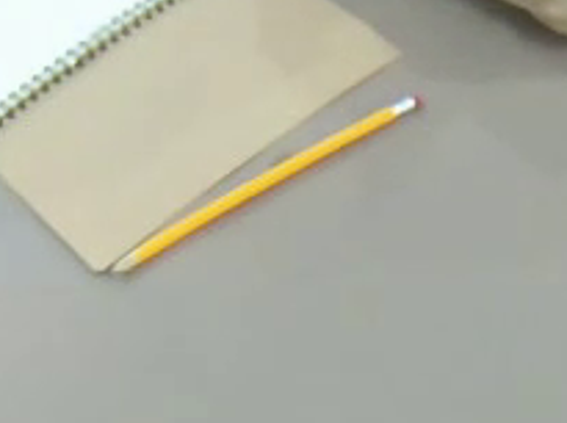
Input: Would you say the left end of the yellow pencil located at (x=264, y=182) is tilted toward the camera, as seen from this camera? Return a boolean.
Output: True
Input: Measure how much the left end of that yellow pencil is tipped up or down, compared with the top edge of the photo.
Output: 29° down
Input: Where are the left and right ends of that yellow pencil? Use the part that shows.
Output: (x=113, y=272) and (x=420, y=101)
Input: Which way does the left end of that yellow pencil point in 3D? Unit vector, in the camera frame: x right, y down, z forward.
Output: [-0.85, 0.49, -0.21]
